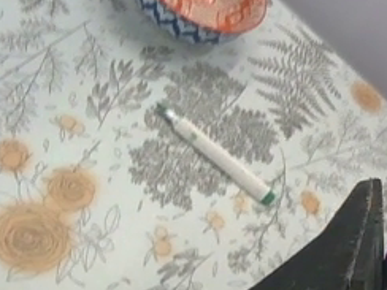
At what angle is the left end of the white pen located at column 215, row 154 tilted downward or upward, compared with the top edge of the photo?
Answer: 40° upward
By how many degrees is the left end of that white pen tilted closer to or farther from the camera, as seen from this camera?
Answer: 3° farther from the camera
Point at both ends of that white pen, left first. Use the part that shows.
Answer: column 156, row 105 and column 272, row 201
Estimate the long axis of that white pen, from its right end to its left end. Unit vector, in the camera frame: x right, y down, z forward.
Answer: [-0.75, -0.65, 0.08]
